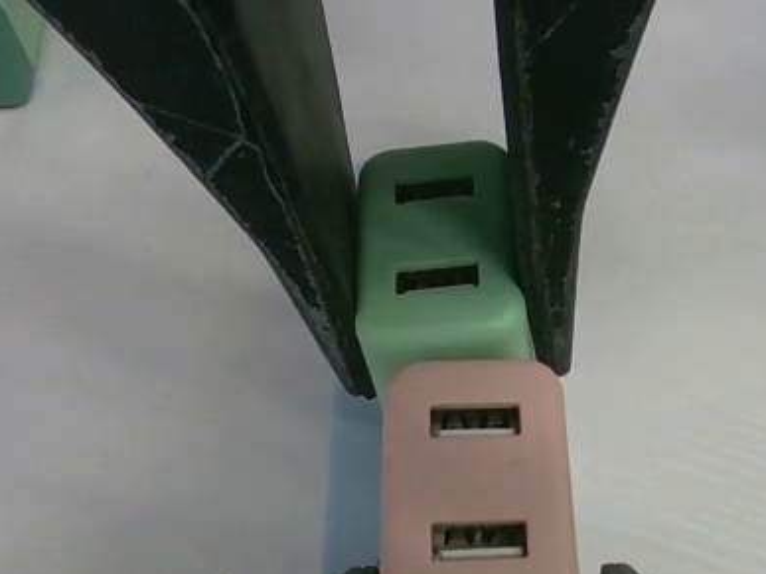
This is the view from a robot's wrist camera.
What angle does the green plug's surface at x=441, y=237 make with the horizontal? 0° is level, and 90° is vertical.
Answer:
5°.
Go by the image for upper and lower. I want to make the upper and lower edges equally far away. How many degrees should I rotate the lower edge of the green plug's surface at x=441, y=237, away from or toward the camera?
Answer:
Turn it 41° away from the camera.
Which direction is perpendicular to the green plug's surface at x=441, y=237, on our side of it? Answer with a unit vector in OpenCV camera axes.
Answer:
x=-0.16, y=-0.61, z=-0.77
